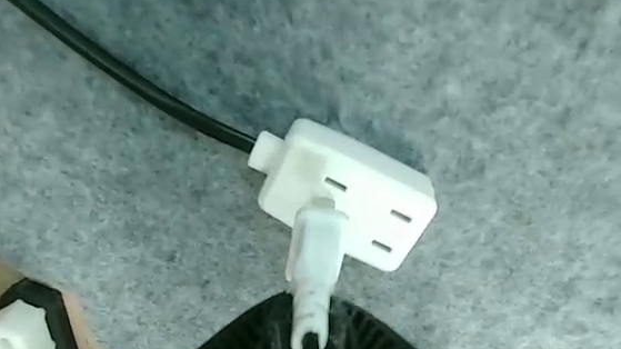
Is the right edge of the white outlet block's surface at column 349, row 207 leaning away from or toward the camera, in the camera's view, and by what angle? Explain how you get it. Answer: Normal (right, down, forward): x=-0.12, y=0.44, z=-0.89
Result: 3° toward
